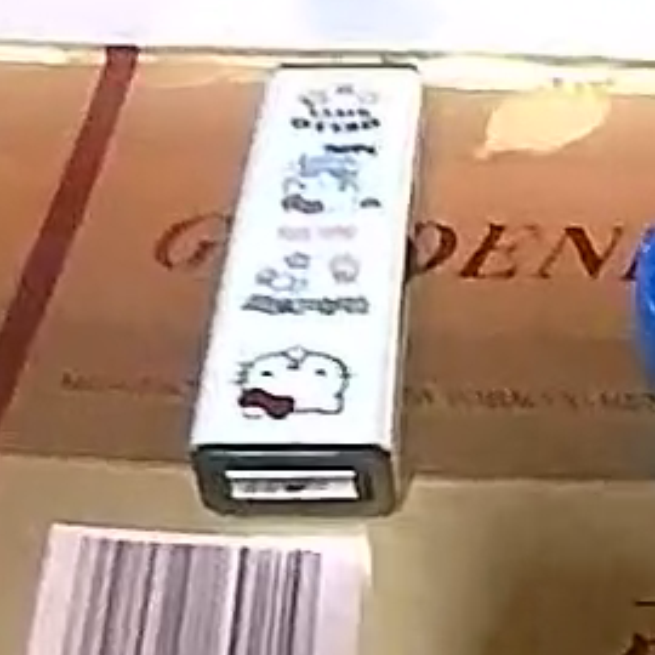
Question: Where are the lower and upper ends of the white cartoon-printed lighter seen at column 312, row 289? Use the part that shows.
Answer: column 289, row 523 and column 346, row 56

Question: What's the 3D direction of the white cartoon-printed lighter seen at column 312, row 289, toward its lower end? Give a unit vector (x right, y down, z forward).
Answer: x=-0.08, y=0.71, z=-0.70

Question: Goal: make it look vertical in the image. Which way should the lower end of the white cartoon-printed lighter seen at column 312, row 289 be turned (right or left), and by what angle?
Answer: Turn it right by 7 degrees.

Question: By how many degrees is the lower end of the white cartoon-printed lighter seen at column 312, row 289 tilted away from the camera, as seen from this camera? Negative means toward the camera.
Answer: -47

